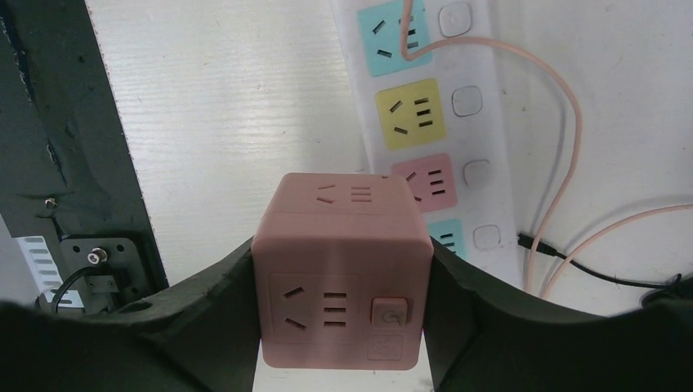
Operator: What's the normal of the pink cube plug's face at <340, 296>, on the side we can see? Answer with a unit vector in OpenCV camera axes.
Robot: [-0.02, 0.37, -0.93]
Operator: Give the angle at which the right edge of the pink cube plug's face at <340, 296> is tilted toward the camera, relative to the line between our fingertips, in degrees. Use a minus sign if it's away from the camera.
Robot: 1
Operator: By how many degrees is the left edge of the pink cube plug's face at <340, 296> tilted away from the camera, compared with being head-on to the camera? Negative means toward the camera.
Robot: 2
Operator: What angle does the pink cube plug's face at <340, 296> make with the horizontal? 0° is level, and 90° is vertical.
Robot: 5 degrees
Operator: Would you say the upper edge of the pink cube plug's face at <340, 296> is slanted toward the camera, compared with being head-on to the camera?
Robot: yes
